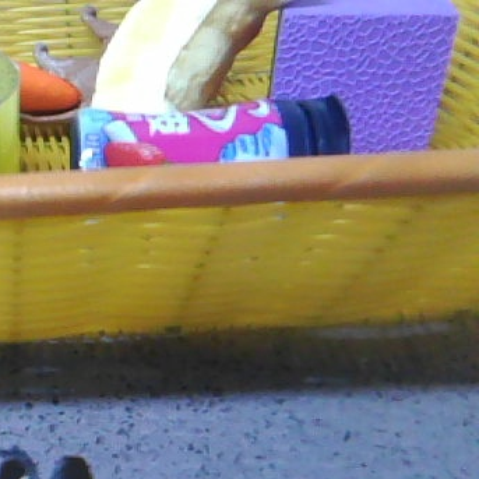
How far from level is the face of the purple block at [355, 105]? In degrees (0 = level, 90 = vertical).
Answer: 87 degrees
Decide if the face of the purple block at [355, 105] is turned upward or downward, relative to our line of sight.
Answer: downward
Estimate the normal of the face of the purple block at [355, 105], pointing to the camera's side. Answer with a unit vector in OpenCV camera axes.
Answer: [-0.02, 0.47, -0.88]
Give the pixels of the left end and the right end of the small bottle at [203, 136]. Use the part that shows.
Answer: [70, 145] and [351, 126]
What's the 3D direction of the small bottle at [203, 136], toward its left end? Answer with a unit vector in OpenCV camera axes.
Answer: [-0.97, 0.04, -0.24]
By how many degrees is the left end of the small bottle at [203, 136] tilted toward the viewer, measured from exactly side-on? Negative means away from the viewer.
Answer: 12
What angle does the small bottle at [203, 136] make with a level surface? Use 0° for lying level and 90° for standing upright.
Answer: 4 degrees
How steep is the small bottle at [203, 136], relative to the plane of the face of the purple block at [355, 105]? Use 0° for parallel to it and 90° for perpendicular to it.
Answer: 15 degrees
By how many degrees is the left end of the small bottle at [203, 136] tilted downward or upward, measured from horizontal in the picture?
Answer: downward by 4 degrees
